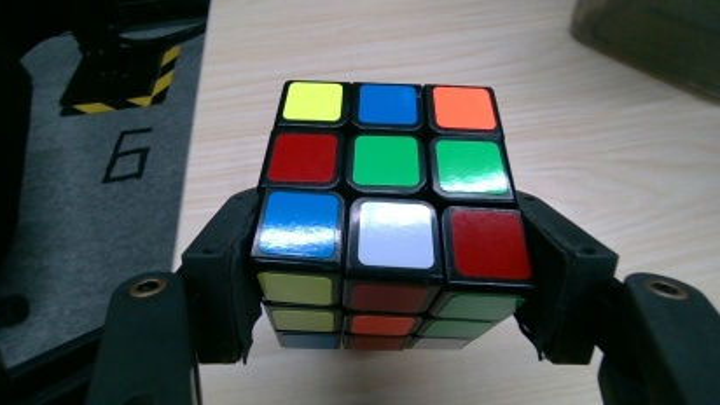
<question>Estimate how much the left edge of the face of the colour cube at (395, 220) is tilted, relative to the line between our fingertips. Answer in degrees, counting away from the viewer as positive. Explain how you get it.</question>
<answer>Normal (right, down, forward): x=0.04, y=-0.53, z=-0.85
Line between the fingertips: x=1.00, y=0.00, z=0.03
Result: -1</answer>
